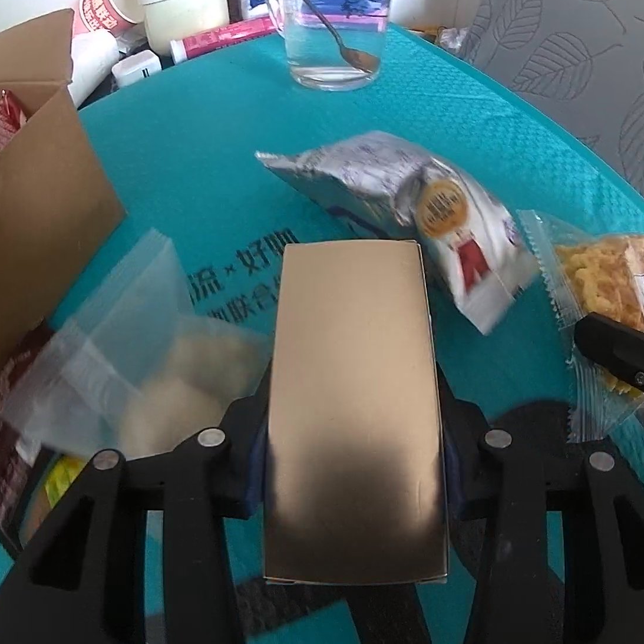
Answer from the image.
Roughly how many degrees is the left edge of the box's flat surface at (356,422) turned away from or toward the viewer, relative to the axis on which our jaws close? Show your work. Normal (right, down, forward): x=-0.05, y=-0.40, z=-0.91
Line between the fingertips: x=1.00, y=0.01, z=-0.06
Result: 0 degrees
